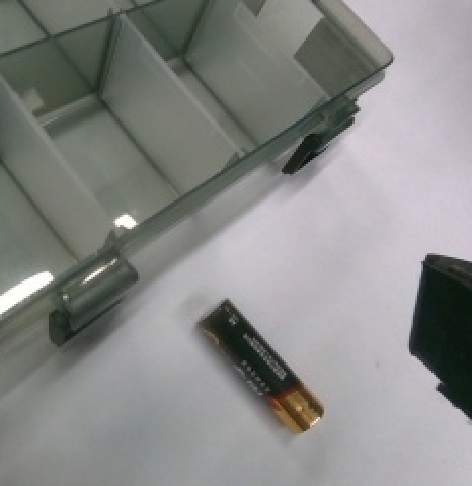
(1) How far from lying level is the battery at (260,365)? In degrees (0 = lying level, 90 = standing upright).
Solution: 1 deg
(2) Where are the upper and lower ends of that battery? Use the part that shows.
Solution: (211,312) and (314,425)
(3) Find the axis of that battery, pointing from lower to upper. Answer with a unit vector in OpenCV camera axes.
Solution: [-0.68, -0.74, -0.04]
